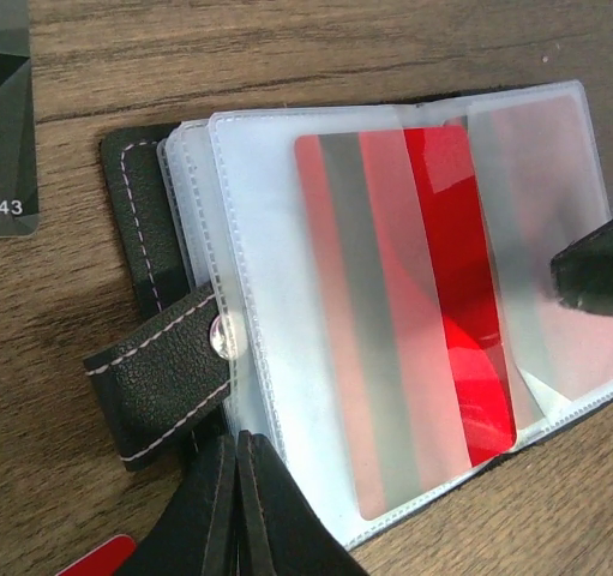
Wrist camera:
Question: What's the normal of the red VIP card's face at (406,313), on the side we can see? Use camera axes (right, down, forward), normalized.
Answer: x=0.55, y=-0.05, z=-0.84

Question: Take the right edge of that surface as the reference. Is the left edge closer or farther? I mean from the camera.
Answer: Closer.

